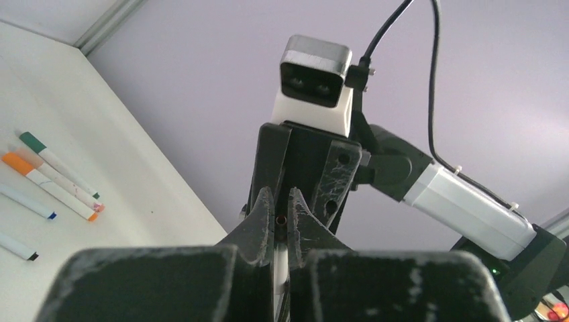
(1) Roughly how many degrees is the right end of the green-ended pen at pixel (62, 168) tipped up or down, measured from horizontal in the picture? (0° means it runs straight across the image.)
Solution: 39 degrees down
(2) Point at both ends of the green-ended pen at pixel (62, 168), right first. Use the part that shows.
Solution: (98, 197) and (21, 134)
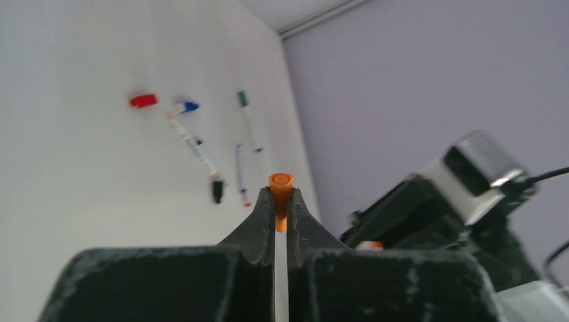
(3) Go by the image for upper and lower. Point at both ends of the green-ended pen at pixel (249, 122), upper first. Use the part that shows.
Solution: (240, 91) and (258, 152)
